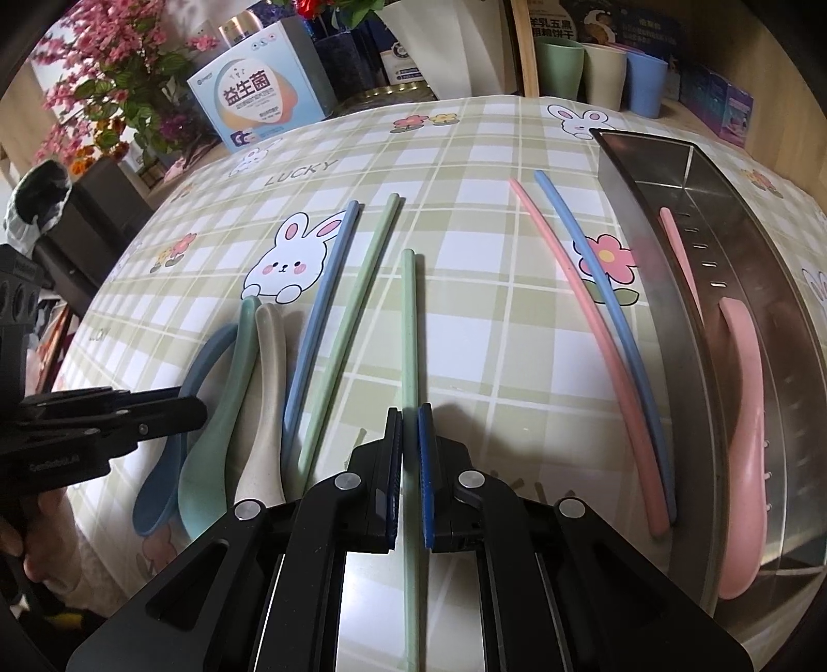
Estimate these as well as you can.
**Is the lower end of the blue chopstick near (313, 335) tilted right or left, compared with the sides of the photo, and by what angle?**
Left by 16 degrees.

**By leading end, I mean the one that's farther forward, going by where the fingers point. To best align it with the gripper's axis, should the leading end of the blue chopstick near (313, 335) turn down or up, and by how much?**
Turn it down by 47 degrees.

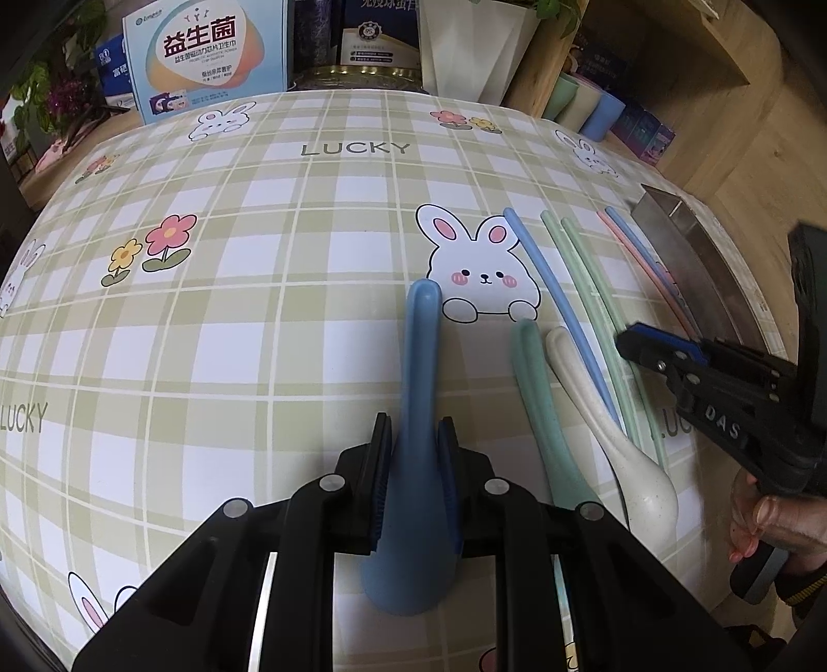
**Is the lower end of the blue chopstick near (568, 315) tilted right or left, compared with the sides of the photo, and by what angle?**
Right by 27 degrees.

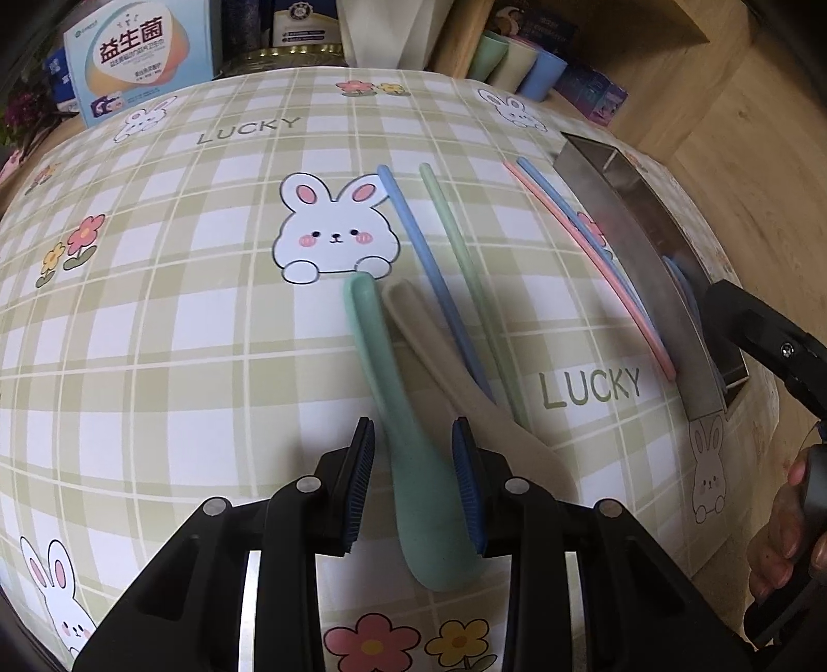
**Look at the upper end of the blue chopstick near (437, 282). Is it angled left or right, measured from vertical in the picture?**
Left.

